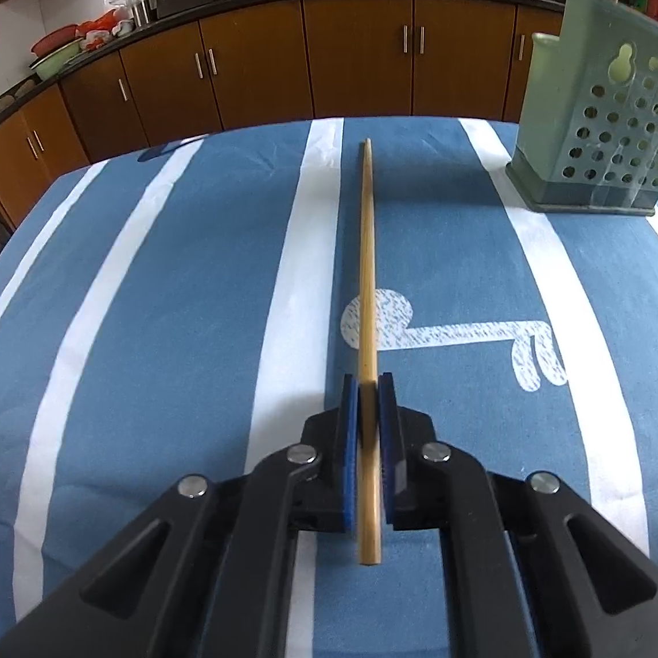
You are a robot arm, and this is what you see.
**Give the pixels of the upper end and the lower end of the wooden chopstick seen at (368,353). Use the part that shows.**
(367,139) and (369,564)

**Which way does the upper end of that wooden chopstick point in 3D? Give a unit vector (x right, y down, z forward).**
(0.07, -0.79, 0.61)

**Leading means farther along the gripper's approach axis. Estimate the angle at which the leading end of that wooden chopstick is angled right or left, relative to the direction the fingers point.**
0°

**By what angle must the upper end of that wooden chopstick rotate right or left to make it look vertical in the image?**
0°

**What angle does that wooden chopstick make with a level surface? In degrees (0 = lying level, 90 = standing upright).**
5°

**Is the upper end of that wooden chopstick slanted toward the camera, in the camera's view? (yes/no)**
No

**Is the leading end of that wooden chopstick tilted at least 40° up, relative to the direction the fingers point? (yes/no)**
No

